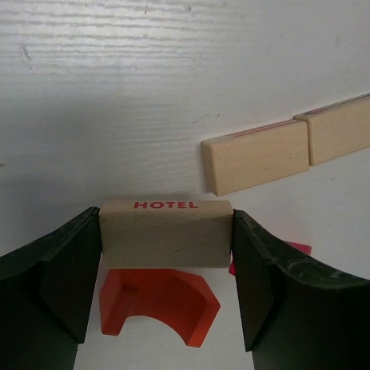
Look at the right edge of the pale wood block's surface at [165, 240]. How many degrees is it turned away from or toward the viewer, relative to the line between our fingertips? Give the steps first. Normal (right, down, forward): [0.00, 0.35, -0.94]
Line between the fingertips: [1.00, 0.00, 0.01]
Result: 1° toward the viewer
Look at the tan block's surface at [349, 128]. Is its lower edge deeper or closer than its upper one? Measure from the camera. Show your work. Normal (right, down, forward): [0.30, 0.29, -0.91]
Result: Deeper
